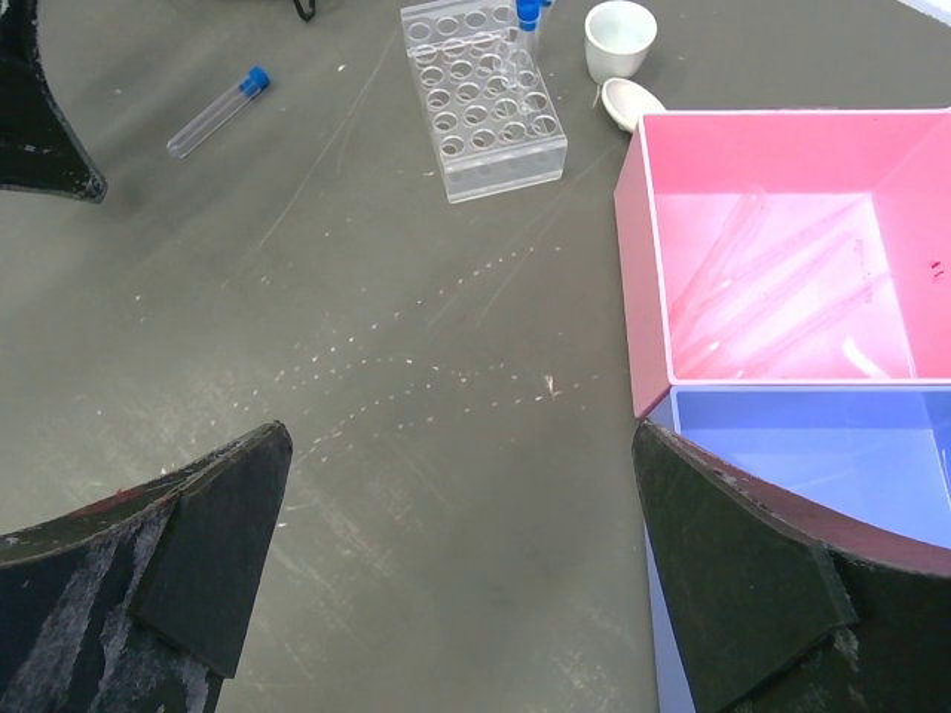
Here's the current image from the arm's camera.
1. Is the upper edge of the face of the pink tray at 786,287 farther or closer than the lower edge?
Farther
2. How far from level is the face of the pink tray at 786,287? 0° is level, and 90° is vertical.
1°
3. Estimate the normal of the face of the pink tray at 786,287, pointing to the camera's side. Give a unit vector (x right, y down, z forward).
[-0.03, -0.32, -0.95]
